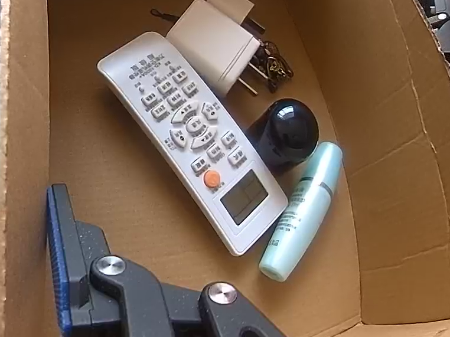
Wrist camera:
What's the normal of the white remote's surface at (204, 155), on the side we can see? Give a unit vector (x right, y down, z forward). (0.45, -0.19, -0.87)
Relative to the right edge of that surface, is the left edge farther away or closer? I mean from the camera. closer
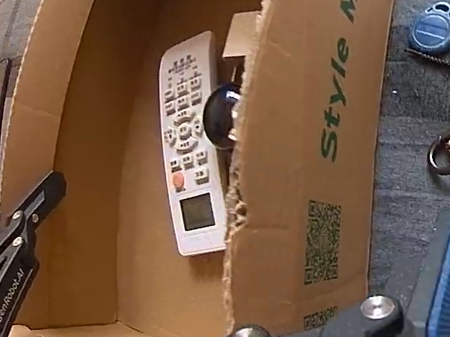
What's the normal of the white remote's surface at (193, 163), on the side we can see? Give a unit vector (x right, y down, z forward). (-0.62, -0.05, -0.78)
